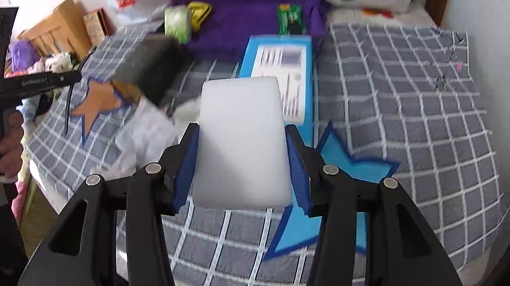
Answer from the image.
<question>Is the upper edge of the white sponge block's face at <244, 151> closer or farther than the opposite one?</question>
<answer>farther</answer>
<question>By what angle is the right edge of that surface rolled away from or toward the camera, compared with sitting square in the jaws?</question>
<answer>6 deg toward the camera</answer>
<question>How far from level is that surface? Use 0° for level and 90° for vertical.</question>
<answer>6 deg</answer>
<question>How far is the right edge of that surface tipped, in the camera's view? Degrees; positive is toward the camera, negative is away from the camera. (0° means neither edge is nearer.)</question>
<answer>5</answer>
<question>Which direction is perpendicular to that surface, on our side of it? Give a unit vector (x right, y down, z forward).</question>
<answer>x=-0.05, y=-0.37, z=-0.93</answer>
